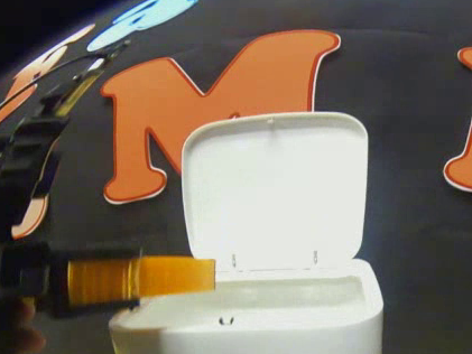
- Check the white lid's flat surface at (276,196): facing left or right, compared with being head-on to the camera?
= Left
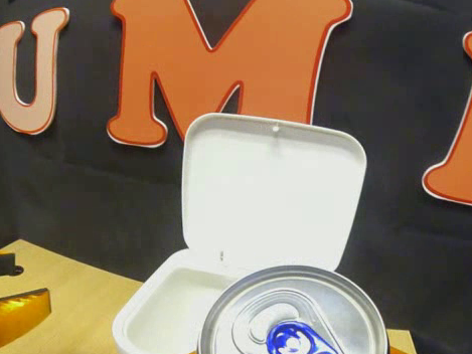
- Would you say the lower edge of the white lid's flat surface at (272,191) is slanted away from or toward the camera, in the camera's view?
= Away
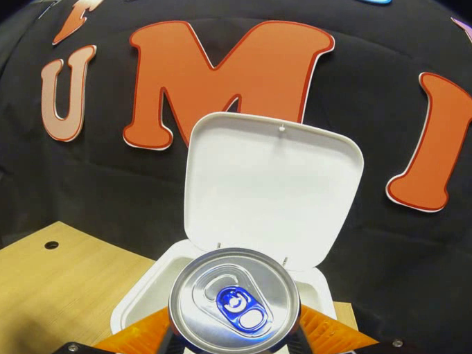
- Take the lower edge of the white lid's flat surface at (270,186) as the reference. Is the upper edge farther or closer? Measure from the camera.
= Closer
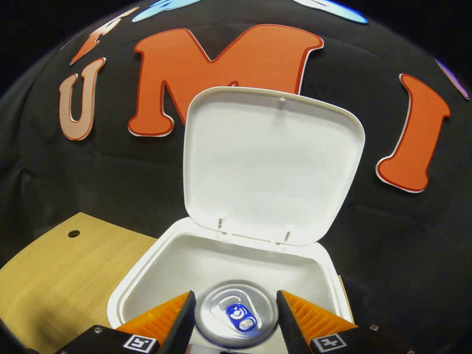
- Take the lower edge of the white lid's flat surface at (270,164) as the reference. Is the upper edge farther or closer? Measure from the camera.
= Closer
